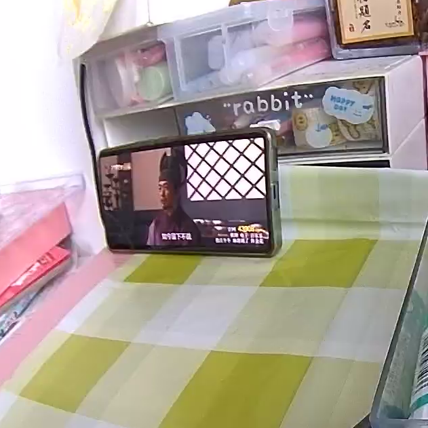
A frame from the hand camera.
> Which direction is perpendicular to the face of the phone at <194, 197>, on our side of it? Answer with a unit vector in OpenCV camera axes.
(-0.60, 0.18, -0.78)
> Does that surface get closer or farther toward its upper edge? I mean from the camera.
closer
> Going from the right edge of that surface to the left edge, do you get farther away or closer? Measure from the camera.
farther away
